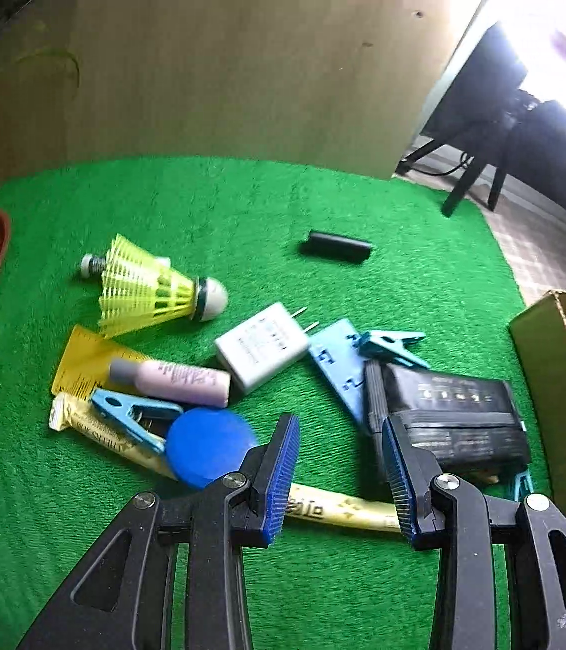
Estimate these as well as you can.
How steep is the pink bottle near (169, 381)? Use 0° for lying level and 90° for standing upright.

0 deg.

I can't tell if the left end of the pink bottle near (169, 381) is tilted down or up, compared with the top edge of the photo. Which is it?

Up.

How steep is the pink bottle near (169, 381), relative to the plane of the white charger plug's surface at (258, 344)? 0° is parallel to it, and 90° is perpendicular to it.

0 deg.

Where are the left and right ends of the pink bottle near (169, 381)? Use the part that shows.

(109, 369) and (229, 392)

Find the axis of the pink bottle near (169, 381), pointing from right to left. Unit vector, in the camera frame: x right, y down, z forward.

x=-0.98, y=-0.17, z=-0.09

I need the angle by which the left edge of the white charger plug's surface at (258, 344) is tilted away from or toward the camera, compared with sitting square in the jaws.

Toward by 18 deg.

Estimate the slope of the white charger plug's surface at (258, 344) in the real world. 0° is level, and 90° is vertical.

2 deg.

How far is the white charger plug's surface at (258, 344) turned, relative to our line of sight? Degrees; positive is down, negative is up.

-23

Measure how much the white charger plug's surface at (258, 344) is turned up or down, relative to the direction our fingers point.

Up by 40 deg.

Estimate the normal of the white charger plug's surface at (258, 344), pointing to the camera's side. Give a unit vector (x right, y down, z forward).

x=0.16, y=-0.44, z=-0.88

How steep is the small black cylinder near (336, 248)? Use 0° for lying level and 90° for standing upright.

2 deg.

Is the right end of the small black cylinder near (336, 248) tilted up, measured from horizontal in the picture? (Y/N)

N

